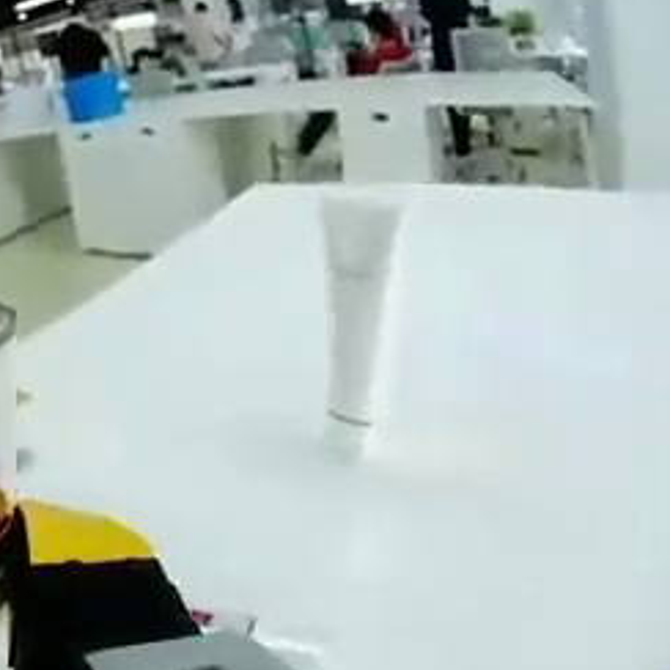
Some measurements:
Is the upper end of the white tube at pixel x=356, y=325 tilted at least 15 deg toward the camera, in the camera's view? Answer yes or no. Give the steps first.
Ends: upper x=356, y=195; lower x=343, y=453
Axis, lower to upper (right, down, forward): (0.02, -0.91, -0.41)
Result: Yes
